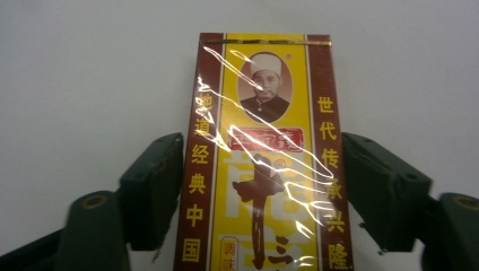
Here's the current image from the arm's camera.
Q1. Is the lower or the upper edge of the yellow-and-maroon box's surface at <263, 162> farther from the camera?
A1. The upper edge

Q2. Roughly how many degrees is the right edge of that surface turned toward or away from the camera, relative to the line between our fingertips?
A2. Toward the camera by 1 deg

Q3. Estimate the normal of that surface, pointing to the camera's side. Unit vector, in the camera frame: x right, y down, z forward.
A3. (-0.01, -0.30, -0.95)

